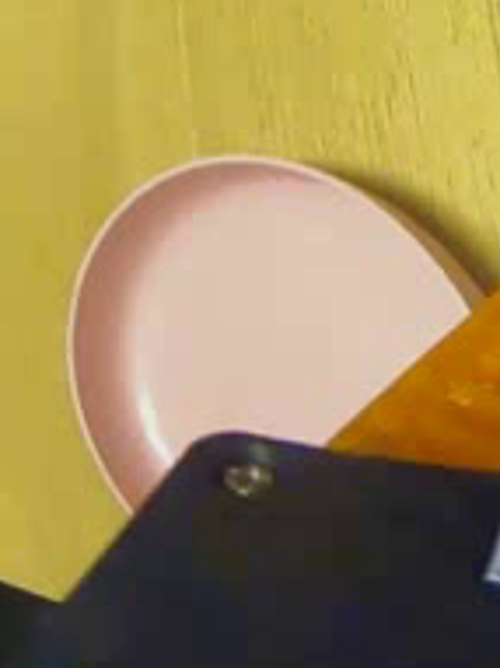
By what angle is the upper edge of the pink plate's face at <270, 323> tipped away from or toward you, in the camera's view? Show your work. Normal (right, down, forward): (-0.70, 0.08, -0.71)
Result: 6 degrees toward me.
